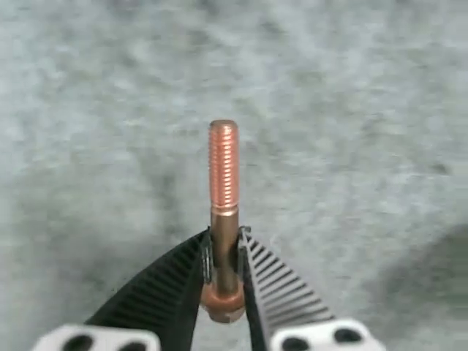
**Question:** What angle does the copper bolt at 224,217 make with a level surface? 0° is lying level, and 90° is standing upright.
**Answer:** 1 deg

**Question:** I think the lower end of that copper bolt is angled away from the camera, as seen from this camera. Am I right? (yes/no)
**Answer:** Yes

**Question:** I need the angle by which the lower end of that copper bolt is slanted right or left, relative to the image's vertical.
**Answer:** 0 deg

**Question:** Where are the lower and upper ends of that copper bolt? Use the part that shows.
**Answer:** 225,322 and 223,120

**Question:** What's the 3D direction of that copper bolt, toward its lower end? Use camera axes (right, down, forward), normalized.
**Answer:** [0.00, 0.91, 0.42]

